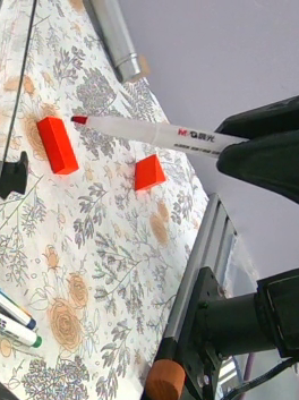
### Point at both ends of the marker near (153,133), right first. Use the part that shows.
(242,150) and (71,118)

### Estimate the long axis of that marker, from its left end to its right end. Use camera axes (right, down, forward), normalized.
[0.95, 0.24, 0.19]

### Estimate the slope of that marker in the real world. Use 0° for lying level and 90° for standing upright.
43 degrees

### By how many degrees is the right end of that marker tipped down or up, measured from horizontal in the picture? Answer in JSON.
{"direction": "down", "degrees": 11}

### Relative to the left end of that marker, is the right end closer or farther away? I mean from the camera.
farther away

